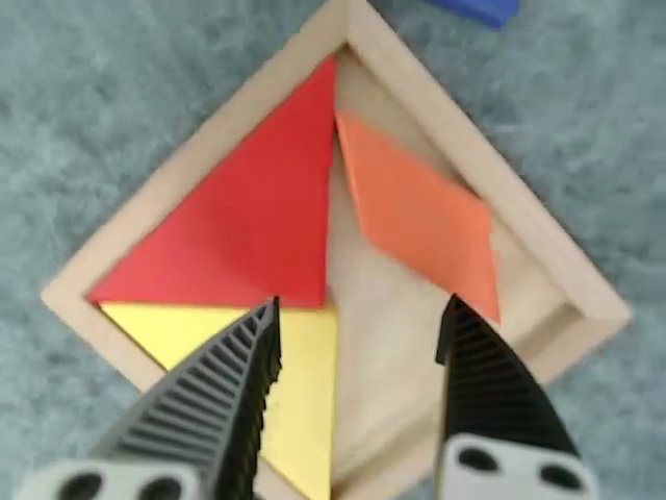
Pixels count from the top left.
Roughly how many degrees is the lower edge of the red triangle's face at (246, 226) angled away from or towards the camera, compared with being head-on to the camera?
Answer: 14° away
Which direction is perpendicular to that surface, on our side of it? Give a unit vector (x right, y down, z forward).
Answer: (-0.04, 0.29, -0.96)
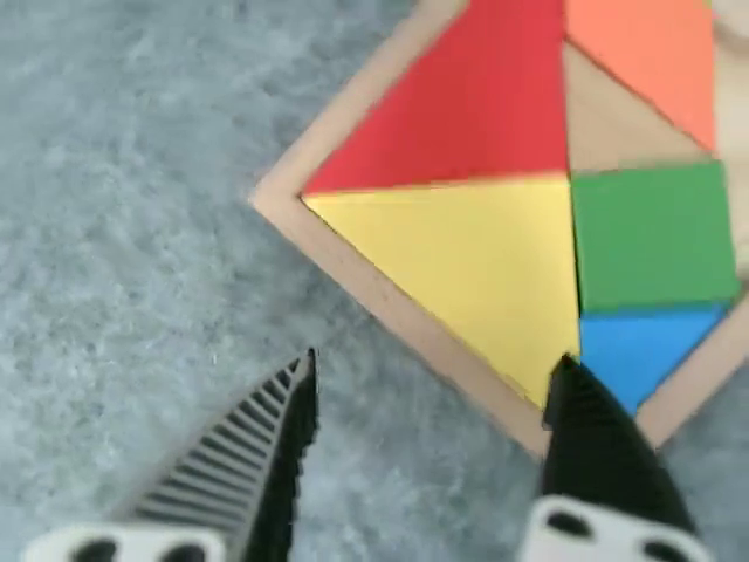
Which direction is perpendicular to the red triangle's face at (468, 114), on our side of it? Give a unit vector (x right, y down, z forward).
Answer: (-0.15, 0.07, -0.99)
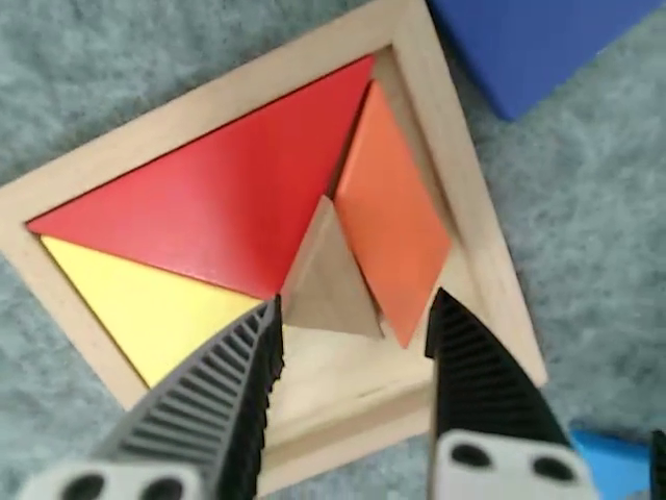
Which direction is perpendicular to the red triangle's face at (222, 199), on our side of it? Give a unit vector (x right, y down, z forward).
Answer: (0.05, 0.41, -0.91)
